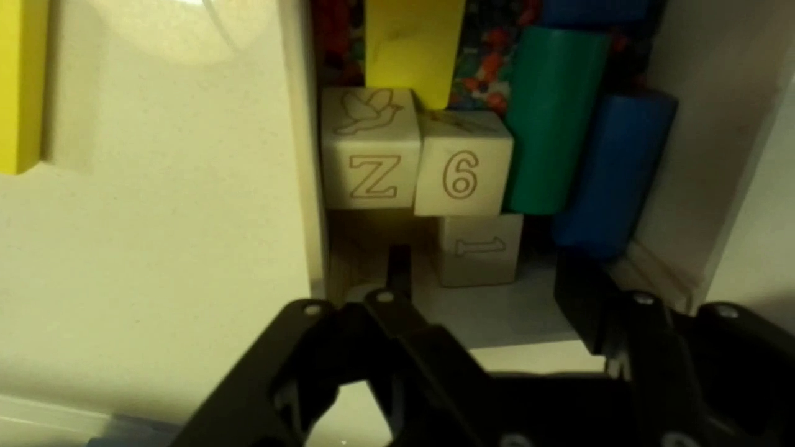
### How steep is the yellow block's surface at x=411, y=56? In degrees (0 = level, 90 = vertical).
4°.

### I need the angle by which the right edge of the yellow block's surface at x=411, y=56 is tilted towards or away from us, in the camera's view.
Away from us by 7°.

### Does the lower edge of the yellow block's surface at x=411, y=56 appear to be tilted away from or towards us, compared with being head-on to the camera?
Away from us.

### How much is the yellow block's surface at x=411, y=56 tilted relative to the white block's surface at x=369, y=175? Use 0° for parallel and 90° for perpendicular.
5°.

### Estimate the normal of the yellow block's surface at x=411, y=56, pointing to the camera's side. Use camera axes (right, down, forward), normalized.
x=0.09, y=0.52, z=-0.85

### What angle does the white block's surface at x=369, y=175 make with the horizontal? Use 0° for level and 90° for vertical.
7°.

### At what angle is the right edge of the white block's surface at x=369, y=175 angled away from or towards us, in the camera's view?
Away from us by 7°.

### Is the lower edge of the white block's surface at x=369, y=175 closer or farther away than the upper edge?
Farther away.

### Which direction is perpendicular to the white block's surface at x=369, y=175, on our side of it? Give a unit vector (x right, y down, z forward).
x=0.15, y=0.57, z=-0.81

